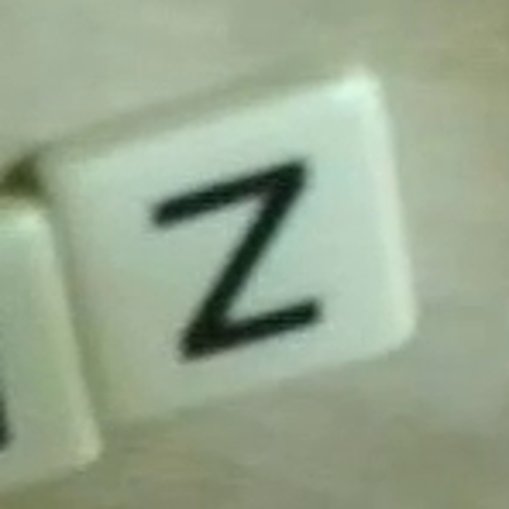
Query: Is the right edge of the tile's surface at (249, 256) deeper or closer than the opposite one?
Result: deeper
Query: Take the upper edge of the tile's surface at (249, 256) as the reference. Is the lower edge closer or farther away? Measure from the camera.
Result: farther away
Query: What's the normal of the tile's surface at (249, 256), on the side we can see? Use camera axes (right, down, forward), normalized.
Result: [0.36, 0.39, -0.85]
